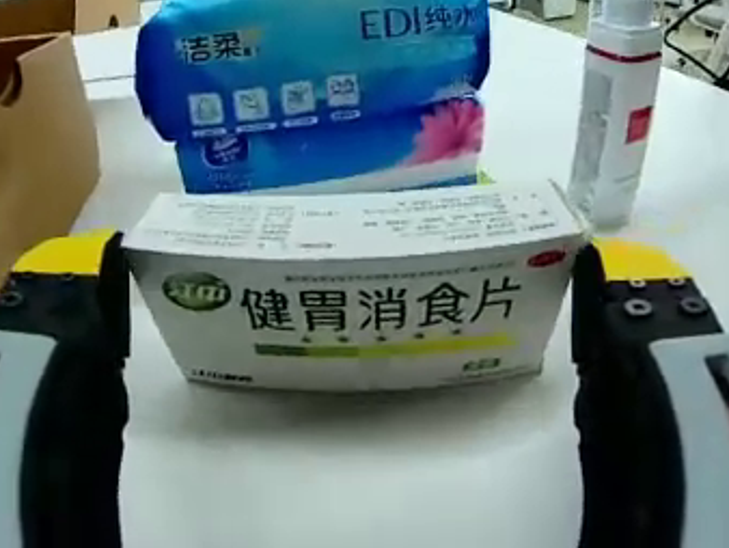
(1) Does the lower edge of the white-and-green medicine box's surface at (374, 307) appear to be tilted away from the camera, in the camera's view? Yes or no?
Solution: Yes
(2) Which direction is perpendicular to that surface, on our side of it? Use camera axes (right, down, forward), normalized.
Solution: x=0.00, y=0.71, z=-0.70
